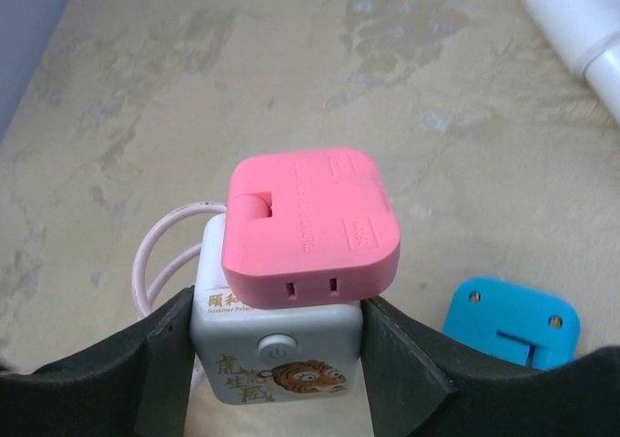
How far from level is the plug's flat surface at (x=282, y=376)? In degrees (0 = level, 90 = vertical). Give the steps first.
Normal (right, down, forward): (0.08, 0.61, -0.79)
Up: (-0.42, -0.32, -0.85)
Result: 64 deg

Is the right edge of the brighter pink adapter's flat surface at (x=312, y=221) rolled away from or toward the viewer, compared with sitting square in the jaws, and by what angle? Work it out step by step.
Normal (right, down, forward): (-0.08, -0.69, -0.72)
Line between the fingertips: (1.00, 0.00, 0.07)
Result: toward the viewer by 7 deg

